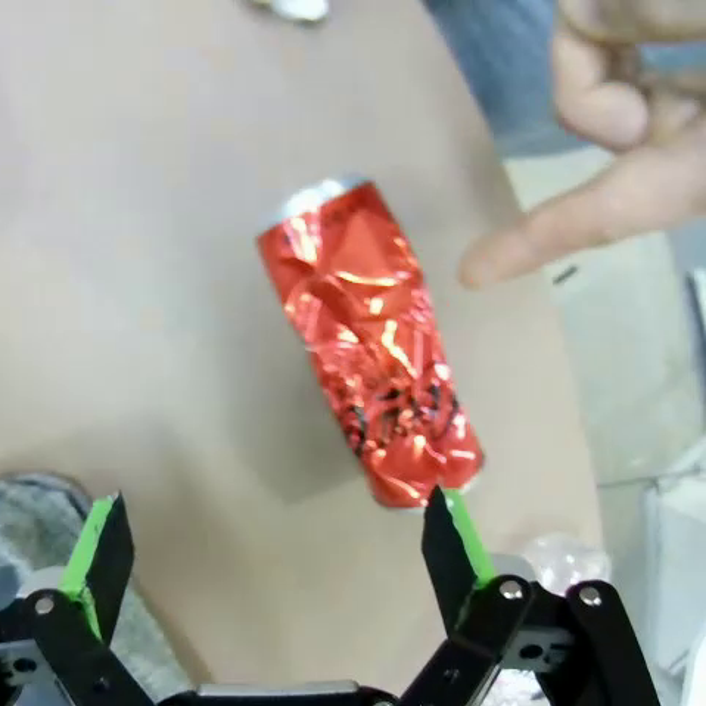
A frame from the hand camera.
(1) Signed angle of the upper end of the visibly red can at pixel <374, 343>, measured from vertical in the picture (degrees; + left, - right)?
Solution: 22
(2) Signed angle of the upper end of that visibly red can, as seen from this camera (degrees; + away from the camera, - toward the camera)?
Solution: -11
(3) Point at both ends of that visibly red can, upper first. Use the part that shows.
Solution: <307, 187> and <432, 502>
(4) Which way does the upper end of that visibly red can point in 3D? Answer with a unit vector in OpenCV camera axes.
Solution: x=-0.37, y=-0.91, z=-0.17
